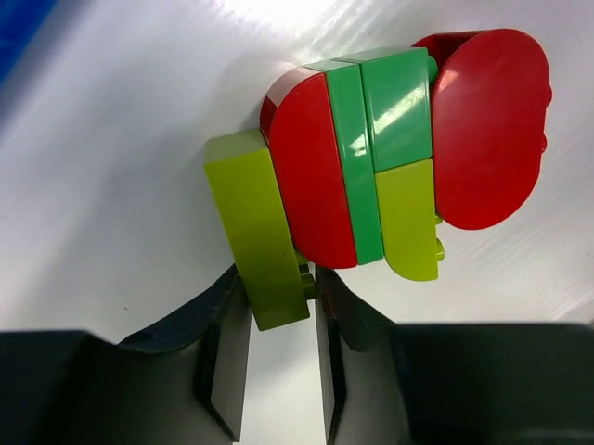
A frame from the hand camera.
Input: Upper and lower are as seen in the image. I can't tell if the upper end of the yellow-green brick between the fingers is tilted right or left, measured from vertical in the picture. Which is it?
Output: Left
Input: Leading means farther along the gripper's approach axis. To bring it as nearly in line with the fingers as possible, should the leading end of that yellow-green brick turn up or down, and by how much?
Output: Turn it 68 degrees down
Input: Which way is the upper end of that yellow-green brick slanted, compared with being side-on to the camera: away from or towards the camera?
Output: Towards the camera
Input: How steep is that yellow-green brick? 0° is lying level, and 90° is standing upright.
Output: 0 degrees
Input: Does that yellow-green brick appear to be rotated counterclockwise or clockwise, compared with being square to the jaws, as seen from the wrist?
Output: Counterclockwise
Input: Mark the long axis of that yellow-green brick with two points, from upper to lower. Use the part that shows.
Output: (228, 134) and (287, 324)
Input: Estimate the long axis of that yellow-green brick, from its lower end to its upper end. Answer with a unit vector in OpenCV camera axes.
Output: x=-0.22, y=-0.86, z=-0.45
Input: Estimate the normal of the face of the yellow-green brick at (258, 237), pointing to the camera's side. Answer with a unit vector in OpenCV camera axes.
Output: x=0.16, y=0.43, z=-0.89
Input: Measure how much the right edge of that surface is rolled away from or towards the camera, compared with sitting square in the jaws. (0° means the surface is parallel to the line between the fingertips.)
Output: 9 degrees away from the camera
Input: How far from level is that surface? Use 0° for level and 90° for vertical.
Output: 1 degree
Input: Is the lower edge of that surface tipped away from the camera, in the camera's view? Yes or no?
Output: Yes
